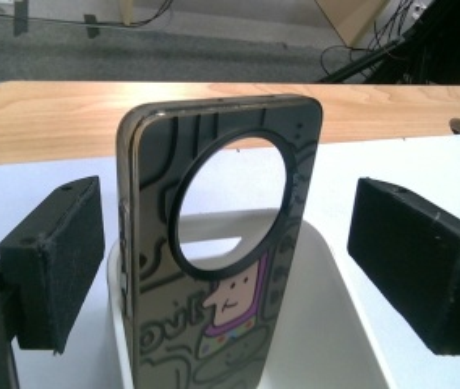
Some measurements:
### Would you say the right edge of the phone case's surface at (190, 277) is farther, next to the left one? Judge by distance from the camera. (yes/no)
yes

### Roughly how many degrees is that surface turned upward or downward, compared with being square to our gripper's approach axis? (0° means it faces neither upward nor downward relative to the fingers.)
11° down

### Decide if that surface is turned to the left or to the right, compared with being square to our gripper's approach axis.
right

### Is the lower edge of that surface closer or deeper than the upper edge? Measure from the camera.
deeper

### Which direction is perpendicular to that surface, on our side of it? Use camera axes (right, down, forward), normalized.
[0.63, 0.39, -0.67]

